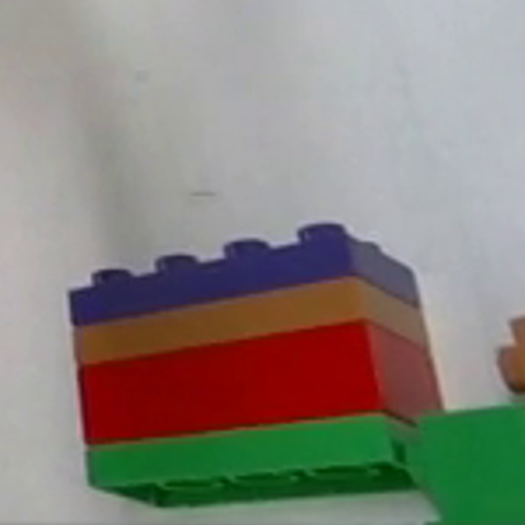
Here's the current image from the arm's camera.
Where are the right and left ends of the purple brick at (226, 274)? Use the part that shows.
(402, 239) and (68, 306)
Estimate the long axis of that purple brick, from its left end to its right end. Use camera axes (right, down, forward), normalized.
(0.90, -0.24, -0.35)
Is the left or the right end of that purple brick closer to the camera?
right
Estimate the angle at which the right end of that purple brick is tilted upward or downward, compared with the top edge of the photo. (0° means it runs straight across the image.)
11° up
